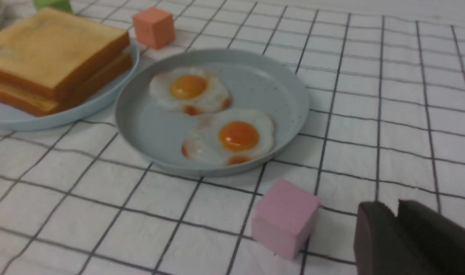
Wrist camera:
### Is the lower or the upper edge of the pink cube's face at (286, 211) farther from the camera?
Upper

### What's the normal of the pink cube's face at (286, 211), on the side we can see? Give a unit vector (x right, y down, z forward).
[-0.03, -0.68, -0.73]

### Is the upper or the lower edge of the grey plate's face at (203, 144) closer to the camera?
Lower

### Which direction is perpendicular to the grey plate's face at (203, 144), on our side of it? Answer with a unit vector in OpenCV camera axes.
[-0.07, -0.67, -0.74]

